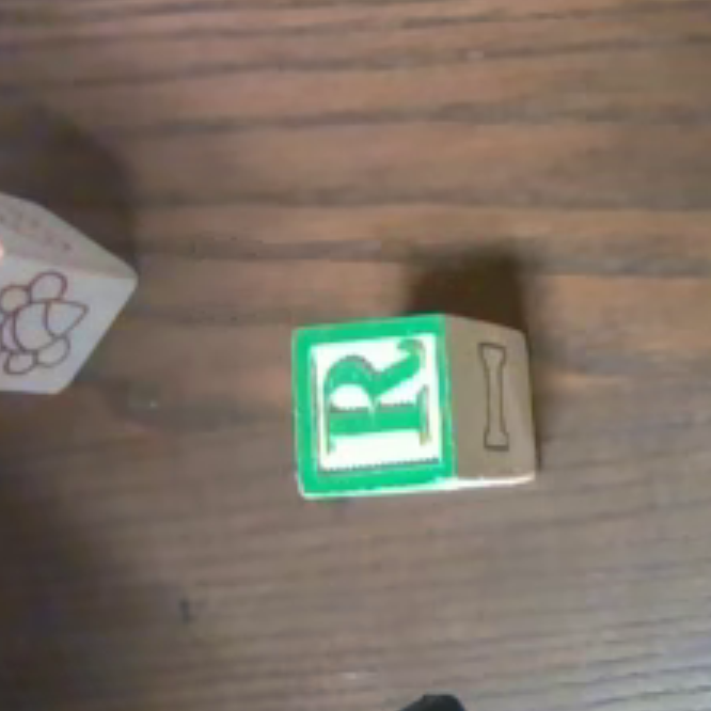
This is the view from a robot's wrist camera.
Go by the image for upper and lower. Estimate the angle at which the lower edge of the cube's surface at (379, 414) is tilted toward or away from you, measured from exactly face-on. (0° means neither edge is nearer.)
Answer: toward by 4 degrees
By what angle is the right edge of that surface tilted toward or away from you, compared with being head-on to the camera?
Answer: toward by 31 degrees
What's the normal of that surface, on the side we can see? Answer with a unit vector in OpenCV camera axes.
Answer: x=-0.53, y=-0.11, z=-0.84
